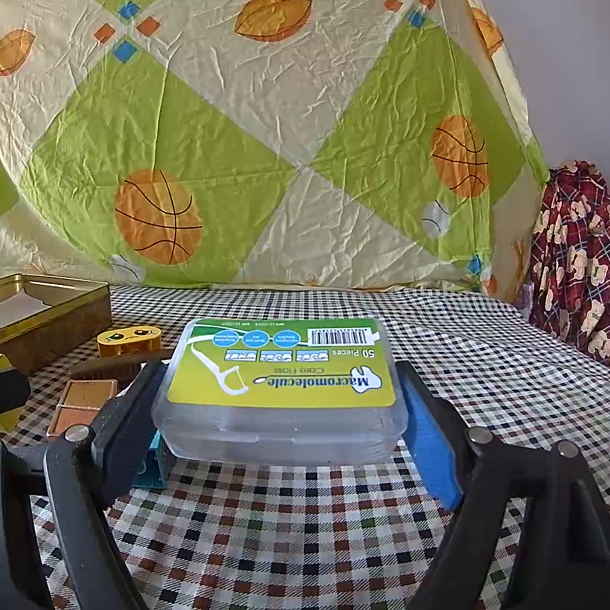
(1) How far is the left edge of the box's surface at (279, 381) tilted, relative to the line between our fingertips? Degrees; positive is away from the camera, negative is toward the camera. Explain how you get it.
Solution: Normal (right, down, forward): [-0.01, -0.81, -0.59]
Line between the fingertips: [1.00, 0.00, 0.09]
Result: 3
